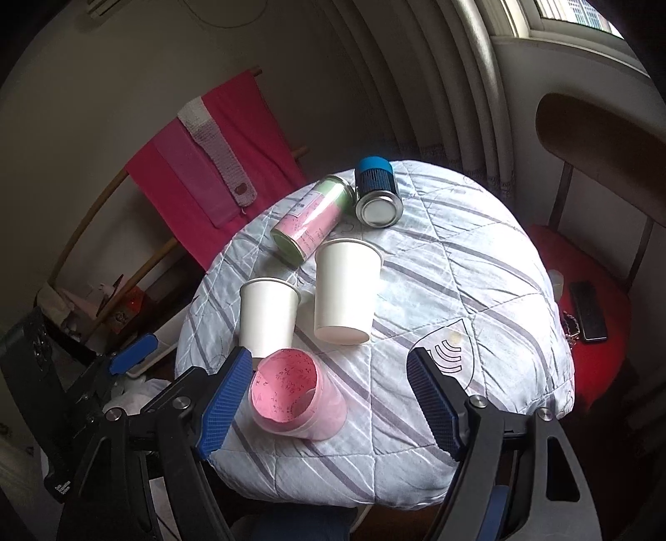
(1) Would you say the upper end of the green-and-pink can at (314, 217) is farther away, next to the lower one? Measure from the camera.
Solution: yes
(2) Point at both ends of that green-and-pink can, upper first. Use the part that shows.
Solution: (346, 180) and (282, 255)
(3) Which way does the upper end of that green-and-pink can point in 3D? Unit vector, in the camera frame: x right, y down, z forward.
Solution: [0.57, -0.77, 0.30]
